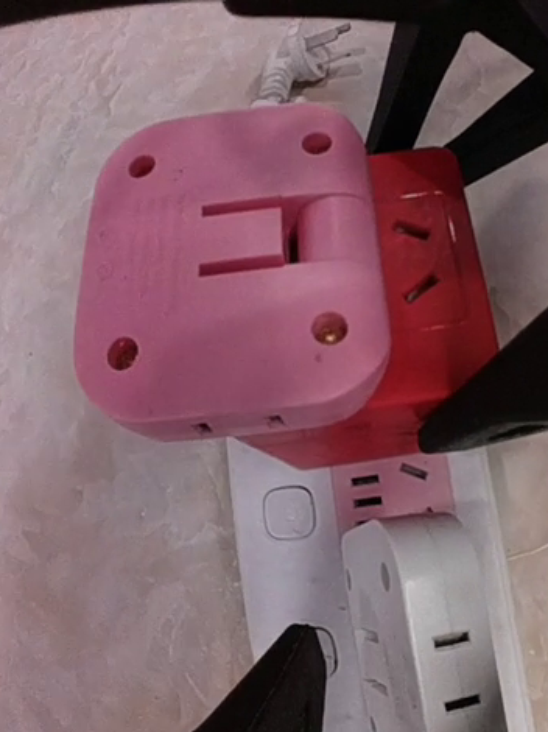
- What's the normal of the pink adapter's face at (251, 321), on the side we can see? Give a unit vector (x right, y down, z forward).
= [-0.15, -0.32, -0.93]
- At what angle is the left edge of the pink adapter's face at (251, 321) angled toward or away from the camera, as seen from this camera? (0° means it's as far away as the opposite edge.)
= Away by 11°
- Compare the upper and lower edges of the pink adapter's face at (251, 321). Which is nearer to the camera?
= Lower
